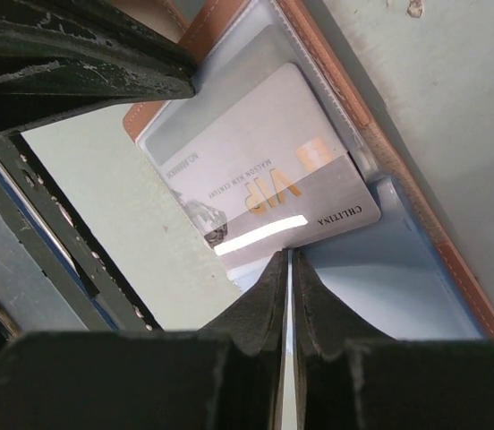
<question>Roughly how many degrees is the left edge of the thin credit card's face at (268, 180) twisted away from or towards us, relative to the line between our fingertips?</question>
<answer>away from us by 30°</answer>
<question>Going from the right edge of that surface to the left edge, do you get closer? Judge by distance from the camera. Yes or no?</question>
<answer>no</answer>
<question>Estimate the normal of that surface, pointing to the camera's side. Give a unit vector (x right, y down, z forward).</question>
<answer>[-0.58, 0.45, -0.68]</answer>
